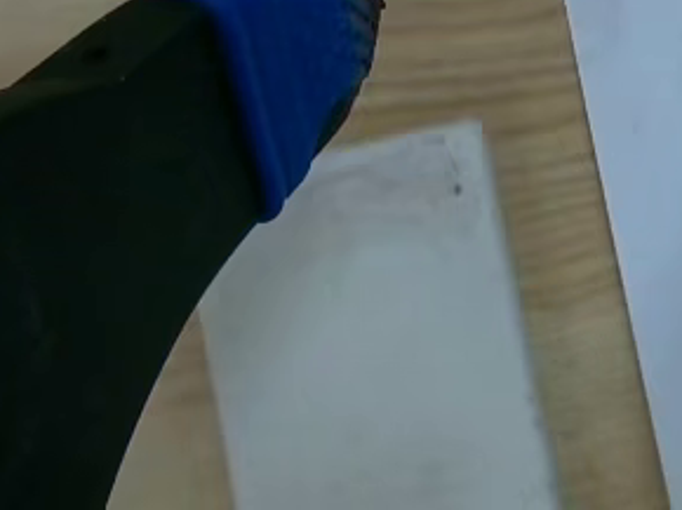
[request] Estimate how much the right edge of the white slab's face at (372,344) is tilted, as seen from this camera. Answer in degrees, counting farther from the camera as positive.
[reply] -7
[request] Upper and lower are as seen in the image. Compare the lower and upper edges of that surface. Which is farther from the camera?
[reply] lower
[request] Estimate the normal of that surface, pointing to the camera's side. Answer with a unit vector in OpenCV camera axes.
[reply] [-0.15, 0.18, -0.97]
